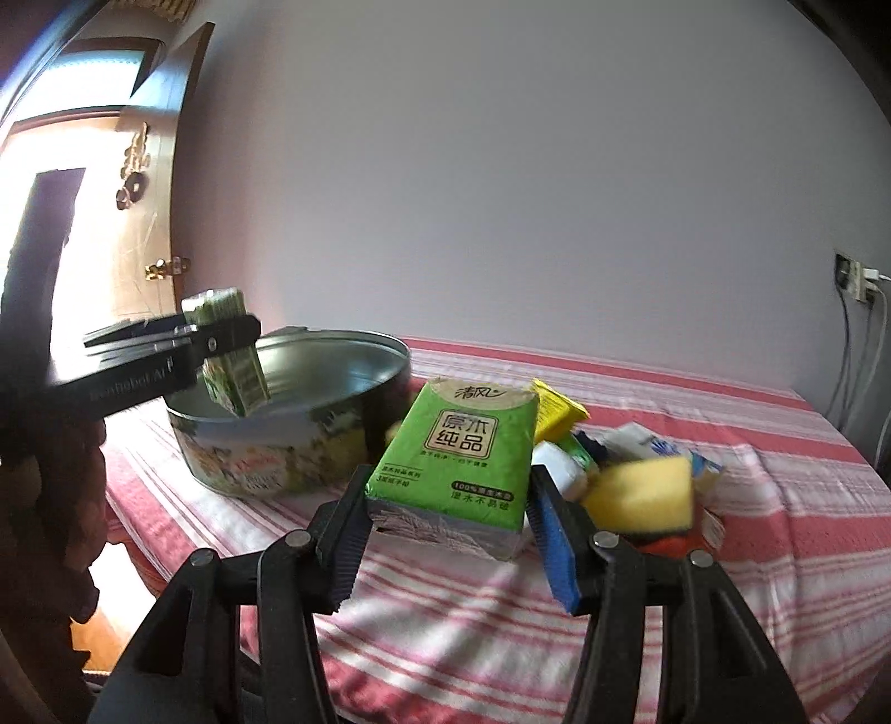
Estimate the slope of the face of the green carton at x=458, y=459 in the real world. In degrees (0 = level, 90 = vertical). 14 degrees
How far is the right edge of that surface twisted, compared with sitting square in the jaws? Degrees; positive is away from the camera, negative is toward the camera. 0
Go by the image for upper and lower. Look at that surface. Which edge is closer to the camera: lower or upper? lower
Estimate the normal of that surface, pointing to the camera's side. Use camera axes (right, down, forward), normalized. x=0.00, y=-0.83, z=-0.55
